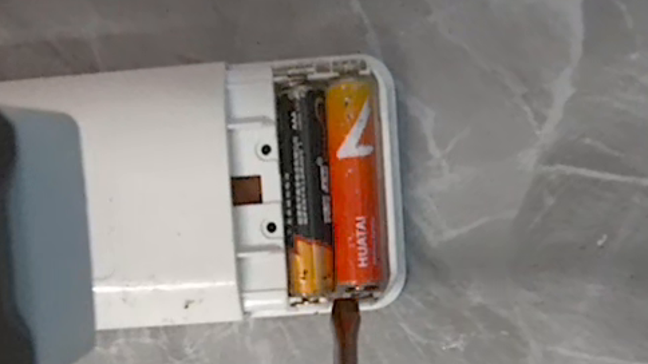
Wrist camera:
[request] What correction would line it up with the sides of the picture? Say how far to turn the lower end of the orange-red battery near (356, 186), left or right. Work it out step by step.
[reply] Ends: lower (363, 293); upper (348, 77)
Result: Turn it left by 4 degrees
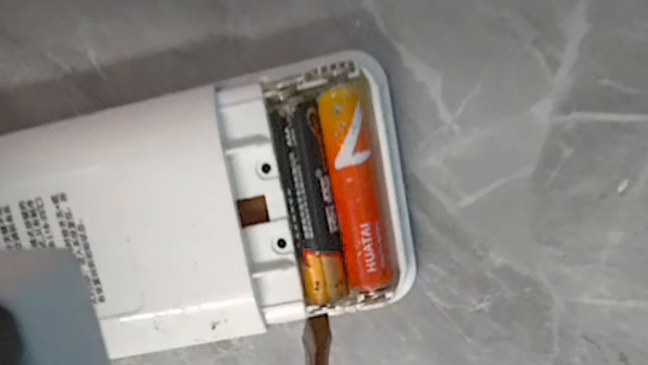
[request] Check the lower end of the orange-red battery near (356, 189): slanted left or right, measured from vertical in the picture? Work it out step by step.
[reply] Ends: lower (374, 292); upper (337, 81)
Result: Right
